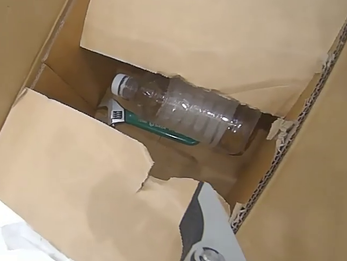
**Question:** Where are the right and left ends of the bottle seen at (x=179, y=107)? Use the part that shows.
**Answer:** (x=253, y=138) and (x=113, y=80)

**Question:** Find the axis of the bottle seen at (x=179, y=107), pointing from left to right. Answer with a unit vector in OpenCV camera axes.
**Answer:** x=0.86, y=0.44, z=-0.26

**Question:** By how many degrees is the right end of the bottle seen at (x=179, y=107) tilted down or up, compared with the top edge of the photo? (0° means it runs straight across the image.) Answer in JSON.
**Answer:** {"direction": "down", "degrees": 23}

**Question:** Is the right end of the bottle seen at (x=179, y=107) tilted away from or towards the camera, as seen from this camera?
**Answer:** Towards

